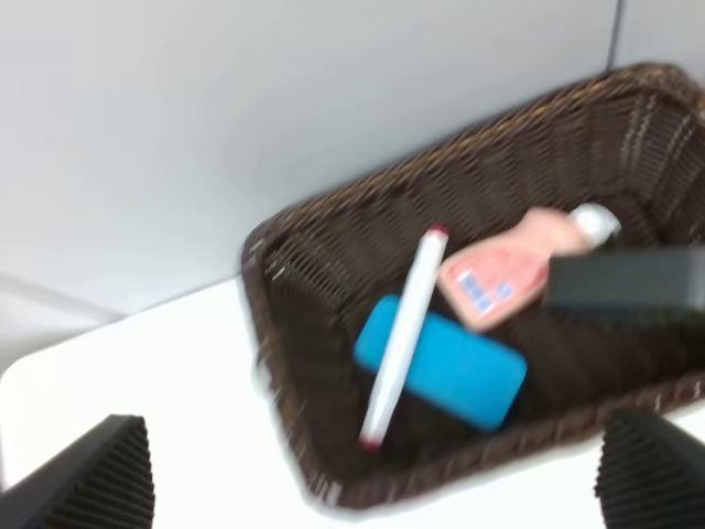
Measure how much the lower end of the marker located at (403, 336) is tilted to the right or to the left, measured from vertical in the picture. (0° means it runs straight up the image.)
left by 17°
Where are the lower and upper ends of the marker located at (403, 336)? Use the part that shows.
(368, 447) and (437, 229)
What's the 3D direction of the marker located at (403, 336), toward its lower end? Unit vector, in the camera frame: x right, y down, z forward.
(-0.30, 0.95, -0.03)
